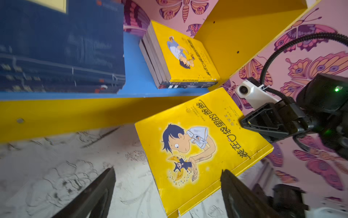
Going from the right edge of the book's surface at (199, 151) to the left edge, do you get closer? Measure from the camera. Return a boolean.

true

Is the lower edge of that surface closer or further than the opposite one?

closer

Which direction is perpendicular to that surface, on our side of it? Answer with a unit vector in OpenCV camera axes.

(0.15, -0.51, -0.85)

